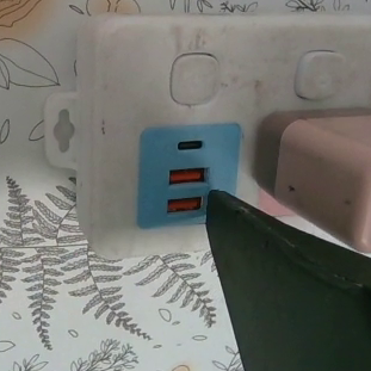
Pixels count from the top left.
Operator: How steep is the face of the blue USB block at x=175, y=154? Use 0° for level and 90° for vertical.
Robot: 2°
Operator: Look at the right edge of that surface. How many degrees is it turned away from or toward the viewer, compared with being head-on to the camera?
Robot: away by 22°
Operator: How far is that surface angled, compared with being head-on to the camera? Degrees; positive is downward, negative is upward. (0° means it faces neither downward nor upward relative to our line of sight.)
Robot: 19
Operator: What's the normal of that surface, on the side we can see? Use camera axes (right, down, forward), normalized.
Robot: (0.37, 0.36, -0.86)
